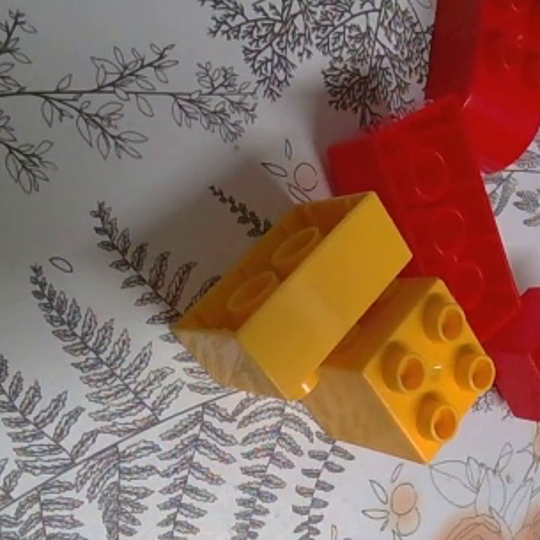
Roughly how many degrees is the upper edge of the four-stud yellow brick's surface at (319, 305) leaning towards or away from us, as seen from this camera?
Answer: 0 degrees
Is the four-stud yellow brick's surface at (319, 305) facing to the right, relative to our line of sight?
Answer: yes
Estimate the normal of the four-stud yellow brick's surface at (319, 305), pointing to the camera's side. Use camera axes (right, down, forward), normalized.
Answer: [0.51, -0.04, -0.86]
